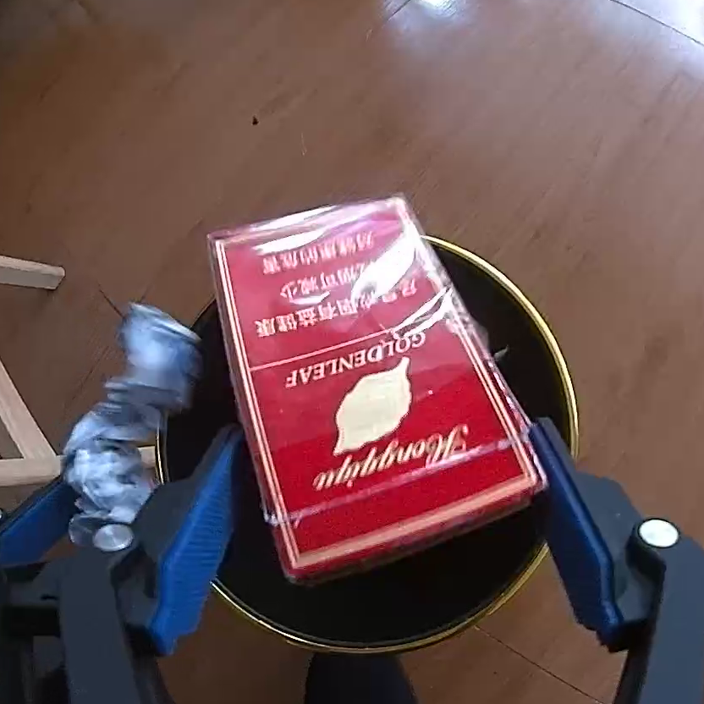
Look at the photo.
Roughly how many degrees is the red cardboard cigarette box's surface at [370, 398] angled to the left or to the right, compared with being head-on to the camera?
3° left

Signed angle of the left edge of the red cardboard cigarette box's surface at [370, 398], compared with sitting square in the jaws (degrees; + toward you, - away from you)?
-2

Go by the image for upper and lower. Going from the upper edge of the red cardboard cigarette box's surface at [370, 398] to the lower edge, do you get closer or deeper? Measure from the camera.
closer

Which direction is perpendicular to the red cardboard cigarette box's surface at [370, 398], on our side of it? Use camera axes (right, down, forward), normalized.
(-0.08, -0.46, -0.88)

